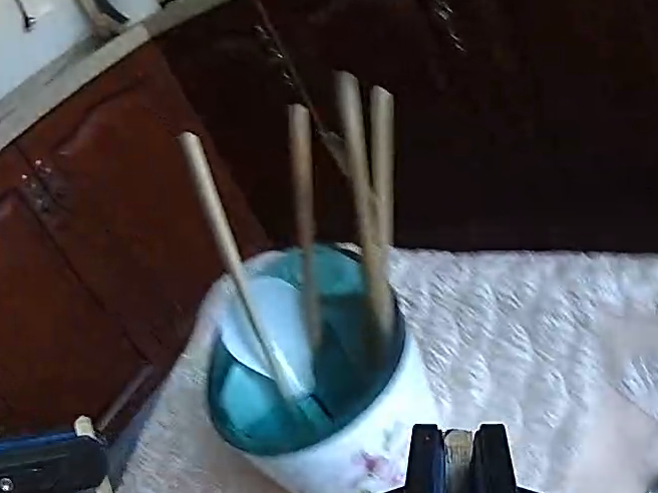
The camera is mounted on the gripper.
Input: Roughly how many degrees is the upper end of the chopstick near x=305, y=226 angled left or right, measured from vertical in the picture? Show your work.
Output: Ends: upper x=299, y=103; lower x=315, y=348
Result: 4° left.
